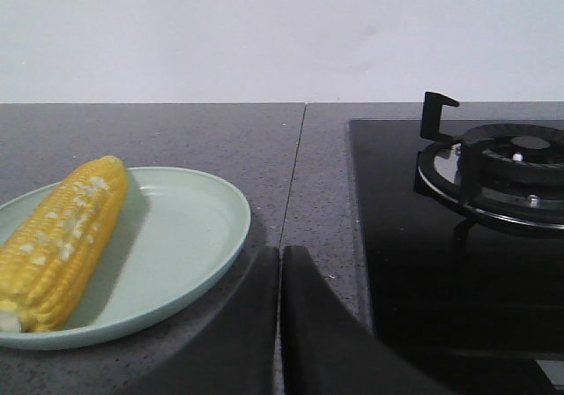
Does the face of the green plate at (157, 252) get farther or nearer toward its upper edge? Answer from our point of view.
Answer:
farther
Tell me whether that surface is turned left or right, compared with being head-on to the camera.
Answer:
left
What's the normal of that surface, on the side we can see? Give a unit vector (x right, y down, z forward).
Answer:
(-0.07, -0.83, -0.55)
